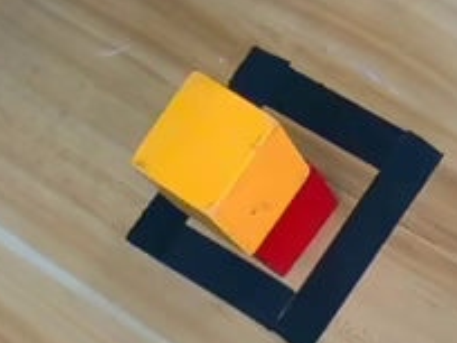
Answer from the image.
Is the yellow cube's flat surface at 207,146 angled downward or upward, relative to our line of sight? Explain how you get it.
Normal (right, down, forward): x=-0.42, y=-0.39, z=-0.82
Result: up
